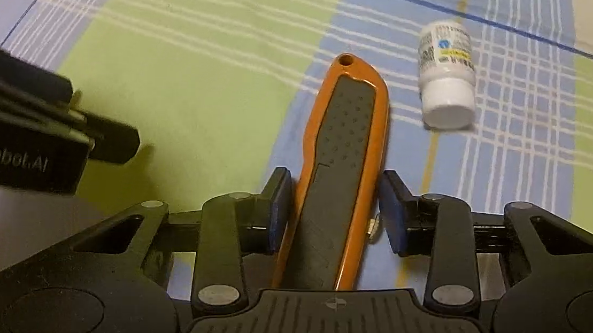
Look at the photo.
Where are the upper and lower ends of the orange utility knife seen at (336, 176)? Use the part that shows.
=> (362, 56) and (310, 295)
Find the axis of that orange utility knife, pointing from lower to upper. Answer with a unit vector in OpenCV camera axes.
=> (0.24, -0.88, 0.41)
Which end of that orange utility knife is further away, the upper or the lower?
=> upper
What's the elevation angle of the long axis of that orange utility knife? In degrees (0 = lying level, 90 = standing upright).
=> 7 degrees
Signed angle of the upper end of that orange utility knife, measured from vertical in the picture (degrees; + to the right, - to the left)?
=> 12
